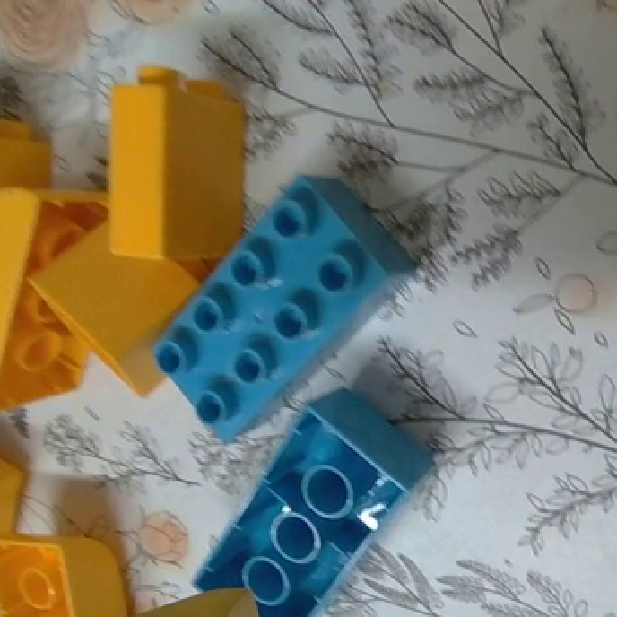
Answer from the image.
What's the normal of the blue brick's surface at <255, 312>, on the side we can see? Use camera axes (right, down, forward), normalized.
(-0.49, 0.12, -0.86)

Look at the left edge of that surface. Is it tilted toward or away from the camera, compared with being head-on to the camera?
away from the camera

